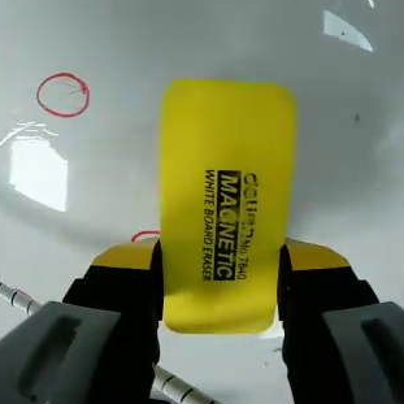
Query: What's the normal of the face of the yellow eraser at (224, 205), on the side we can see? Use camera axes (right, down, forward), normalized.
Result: x=-0.01, y=0.25, z=-0.97
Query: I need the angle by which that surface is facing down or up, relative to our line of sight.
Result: 15 degrees down
